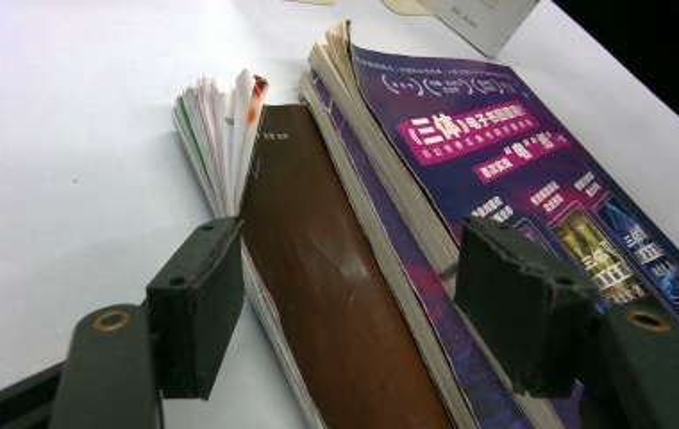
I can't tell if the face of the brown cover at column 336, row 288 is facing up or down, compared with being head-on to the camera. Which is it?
up

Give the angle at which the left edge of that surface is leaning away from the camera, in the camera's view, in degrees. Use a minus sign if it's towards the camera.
-28

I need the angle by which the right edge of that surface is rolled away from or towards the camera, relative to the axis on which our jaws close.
away by 24 degrees

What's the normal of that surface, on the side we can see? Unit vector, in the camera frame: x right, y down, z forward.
x=0.44, y=-0.53, z=-0.73

